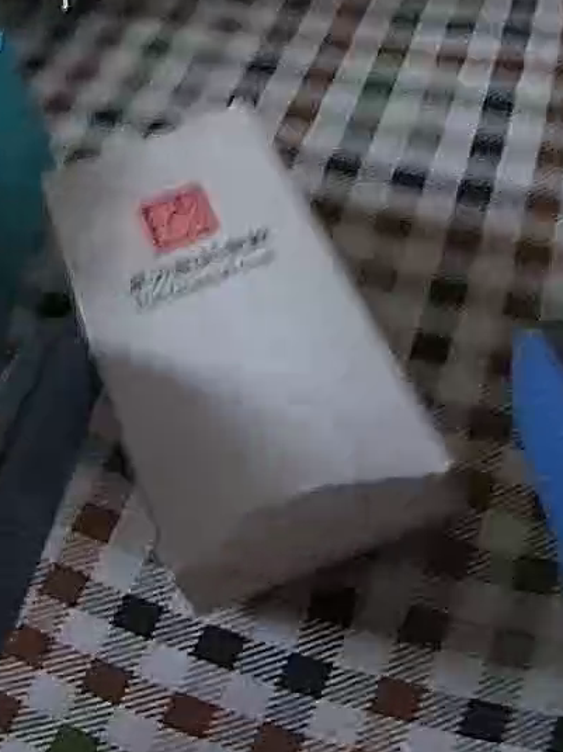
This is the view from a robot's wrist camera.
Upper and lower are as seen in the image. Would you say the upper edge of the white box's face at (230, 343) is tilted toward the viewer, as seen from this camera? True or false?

False.

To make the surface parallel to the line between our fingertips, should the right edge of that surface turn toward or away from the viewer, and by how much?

Turn it 5 degrees away from the viewer.

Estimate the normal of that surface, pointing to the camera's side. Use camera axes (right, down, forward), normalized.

x=-0.10, y=-0.45, z=-0.89

